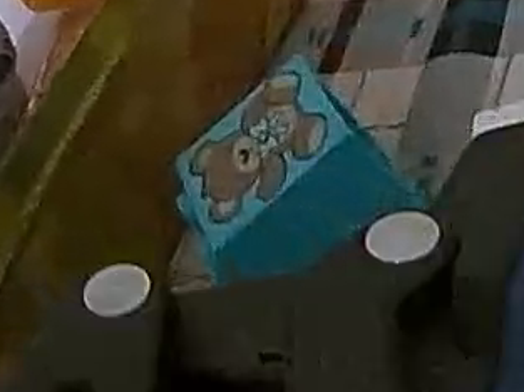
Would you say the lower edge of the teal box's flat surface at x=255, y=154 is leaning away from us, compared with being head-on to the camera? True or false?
false
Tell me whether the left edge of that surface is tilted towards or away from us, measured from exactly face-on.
away from us
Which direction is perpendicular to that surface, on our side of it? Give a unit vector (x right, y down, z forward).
[-0.61, -0.51, -0.61]
